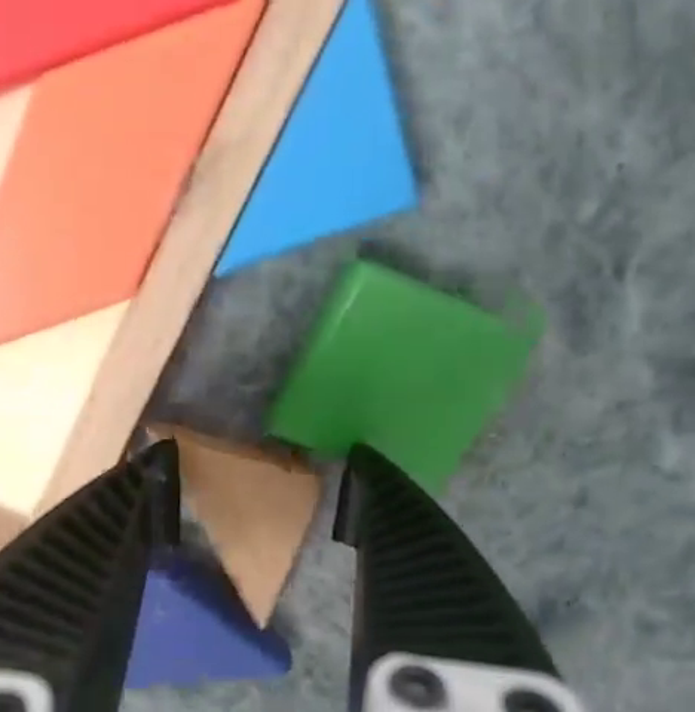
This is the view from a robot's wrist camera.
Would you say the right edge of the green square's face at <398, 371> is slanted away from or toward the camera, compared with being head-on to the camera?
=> away from the camera
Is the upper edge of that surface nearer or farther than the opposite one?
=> nearer
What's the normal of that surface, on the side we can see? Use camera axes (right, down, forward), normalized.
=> (0.19, 0.30, -0.93)
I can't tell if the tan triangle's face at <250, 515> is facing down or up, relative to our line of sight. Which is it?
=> down
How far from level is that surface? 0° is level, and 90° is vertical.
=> 5 degrees
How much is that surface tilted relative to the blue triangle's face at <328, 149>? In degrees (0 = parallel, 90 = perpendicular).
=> 3 degrees
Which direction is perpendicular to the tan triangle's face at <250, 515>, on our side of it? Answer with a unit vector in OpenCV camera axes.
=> (0.14, 0.30, -0.94)
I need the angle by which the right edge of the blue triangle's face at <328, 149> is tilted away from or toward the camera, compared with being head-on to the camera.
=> 9 degrees away from the camera
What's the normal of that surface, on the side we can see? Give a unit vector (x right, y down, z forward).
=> (0.18, 0.30, -0.94)
